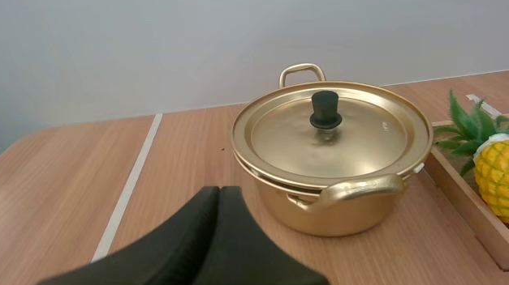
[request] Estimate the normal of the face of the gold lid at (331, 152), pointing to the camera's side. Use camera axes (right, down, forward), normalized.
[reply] x=-0.14, y=-0.82, z=-0.56
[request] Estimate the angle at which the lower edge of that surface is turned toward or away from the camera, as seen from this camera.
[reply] 53 degrees toward
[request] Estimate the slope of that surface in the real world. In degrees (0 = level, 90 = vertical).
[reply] 1 degree
